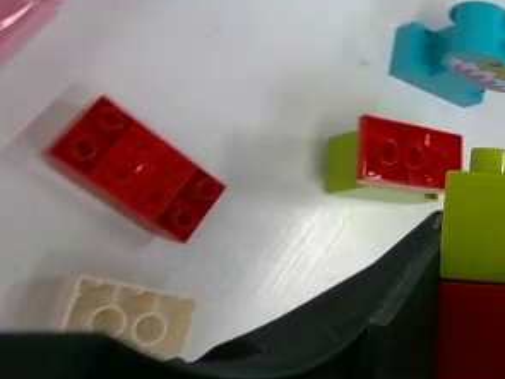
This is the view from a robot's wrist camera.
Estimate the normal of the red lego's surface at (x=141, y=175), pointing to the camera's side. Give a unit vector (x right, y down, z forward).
[0.42, -0.08, -0.90]
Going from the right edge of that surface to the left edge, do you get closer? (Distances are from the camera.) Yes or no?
Yes
